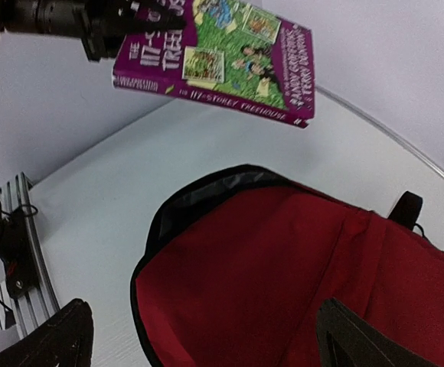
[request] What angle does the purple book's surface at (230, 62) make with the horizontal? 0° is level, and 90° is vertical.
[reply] 33°
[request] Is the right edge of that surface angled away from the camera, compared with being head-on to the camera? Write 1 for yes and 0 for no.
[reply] 1
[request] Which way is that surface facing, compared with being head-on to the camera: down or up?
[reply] Up
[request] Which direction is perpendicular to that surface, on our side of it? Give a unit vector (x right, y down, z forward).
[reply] [0.24, -0.16, -0.96]
